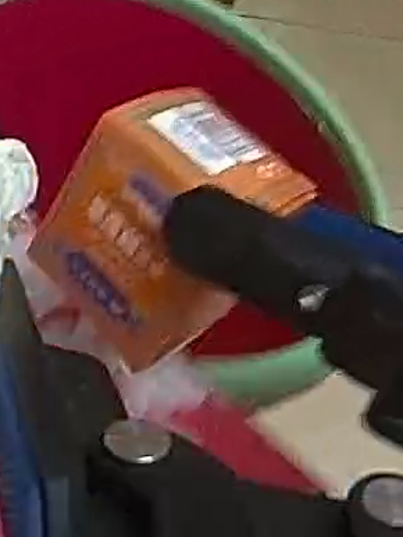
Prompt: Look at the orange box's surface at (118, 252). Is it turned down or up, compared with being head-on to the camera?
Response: Down.

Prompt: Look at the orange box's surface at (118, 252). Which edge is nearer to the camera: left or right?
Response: Right.

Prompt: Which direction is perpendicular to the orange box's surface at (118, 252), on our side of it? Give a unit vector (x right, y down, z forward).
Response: (-0.45, 0.18, -0.87)

